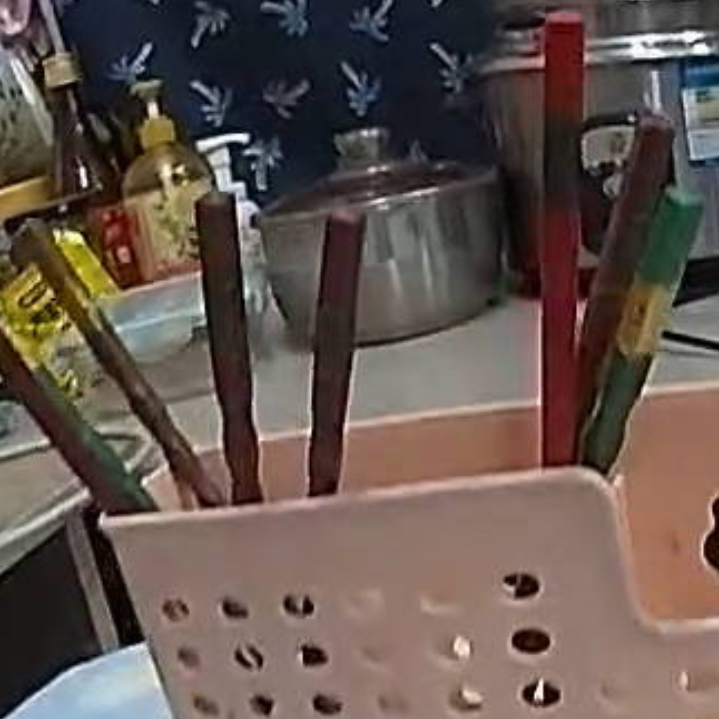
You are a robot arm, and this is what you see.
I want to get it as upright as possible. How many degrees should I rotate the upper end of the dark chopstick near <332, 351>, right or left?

turn it 16° left

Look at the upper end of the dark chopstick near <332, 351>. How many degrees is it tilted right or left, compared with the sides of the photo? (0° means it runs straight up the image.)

5° right

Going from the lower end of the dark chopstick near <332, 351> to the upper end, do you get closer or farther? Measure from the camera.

closer

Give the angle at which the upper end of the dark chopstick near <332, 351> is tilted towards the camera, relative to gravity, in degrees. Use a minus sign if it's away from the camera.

25

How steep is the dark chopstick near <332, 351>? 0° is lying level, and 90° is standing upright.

61°

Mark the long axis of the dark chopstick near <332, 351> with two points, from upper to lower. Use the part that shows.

<346, 207> and <321, 495>

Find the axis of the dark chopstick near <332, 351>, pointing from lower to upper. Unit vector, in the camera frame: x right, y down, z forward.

(0.07, -0.81, -0.58)

